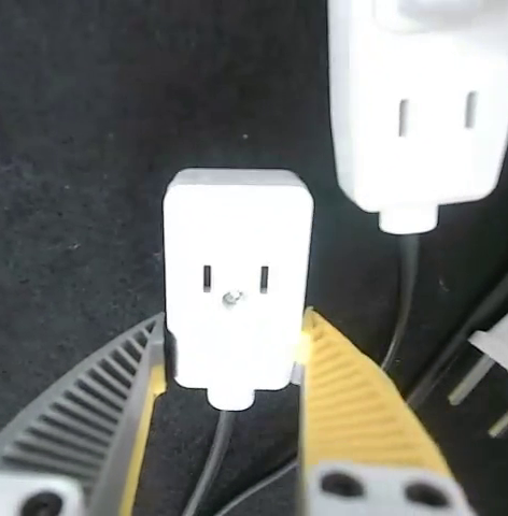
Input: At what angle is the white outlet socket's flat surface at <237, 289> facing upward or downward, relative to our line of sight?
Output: 29° down
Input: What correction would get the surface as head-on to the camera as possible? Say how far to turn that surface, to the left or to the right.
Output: turn it 3° left
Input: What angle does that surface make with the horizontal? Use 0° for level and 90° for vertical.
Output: 1°
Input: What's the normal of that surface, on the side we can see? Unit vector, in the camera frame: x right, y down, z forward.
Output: [0.08, 0.43, -0.90]
